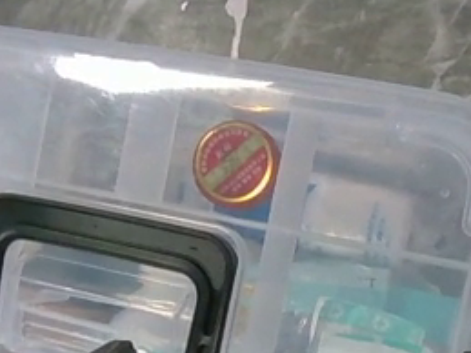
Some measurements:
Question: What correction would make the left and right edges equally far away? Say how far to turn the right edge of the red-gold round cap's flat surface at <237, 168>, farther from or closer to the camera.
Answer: Turn it farther from the camera by 18 deg

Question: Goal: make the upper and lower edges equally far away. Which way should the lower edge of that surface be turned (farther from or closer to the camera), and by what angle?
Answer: Turn it farther from the camera by 11 deg

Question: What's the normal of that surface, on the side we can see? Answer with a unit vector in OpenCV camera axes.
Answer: x=-0.30, y=-0.17, z=-0.94

